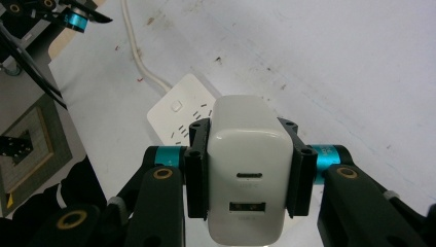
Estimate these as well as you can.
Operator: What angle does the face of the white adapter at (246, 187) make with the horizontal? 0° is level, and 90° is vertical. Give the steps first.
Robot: Normal (right, down, forward): x=-0.01, y=0.30, z=-0.95
Up: x=-0.36, y=-0.26, z=-0.90
Result: 38°
